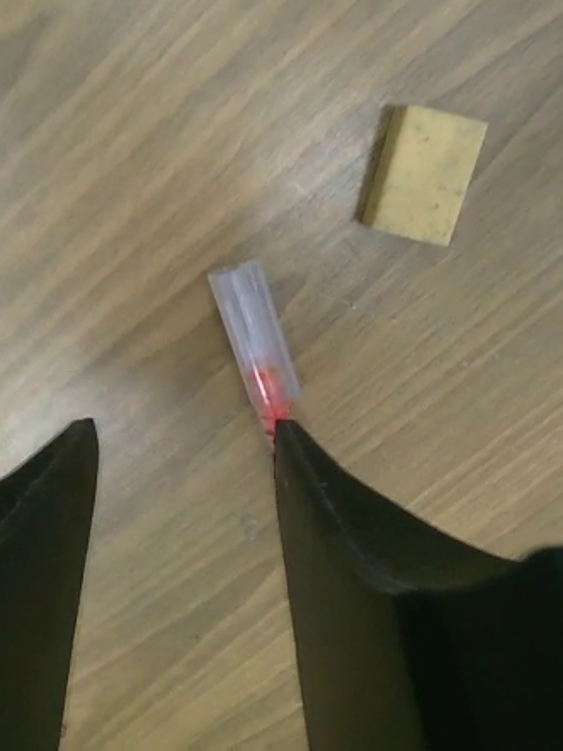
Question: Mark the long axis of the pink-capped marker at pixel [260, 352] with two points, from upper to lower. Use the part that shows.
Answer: [233, 265] and [287, 439]

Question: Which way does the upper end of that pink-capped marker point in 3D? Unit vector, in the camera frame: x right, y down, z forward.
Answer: x=-0.27, y=-0.89, z=-0.36

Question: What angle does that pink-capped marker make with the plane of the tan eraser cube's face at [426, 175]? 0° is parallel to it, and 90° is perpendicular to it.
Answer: 1 deg

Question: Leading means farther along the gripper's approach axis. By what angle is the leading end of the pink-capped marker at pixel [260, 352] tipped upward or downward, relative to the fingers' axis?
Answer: 58 deg up

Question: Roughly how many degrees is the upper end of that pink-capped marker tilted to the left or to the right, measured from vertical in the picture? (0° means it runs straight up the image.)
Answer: 17 deg left

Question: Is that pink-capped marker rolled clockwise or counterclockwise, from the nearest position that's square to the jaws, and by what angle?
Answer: 20 deg CCW

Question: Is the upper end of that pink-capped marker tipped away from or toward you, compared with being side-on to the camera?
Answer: Toward

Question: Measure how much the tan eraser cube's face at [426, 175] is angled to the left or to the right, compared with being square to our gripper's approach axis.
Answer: 2 deg right

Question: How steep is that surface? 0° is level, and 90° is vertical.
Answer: 1 deg

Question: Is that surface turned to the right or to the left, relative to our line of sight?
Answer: Right

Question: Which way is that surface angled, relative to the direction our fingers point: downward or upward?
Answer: Up

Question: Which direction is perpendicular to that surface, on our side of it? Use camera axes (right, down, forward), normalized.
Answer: x=0.13, y=0.36, z=-0.93

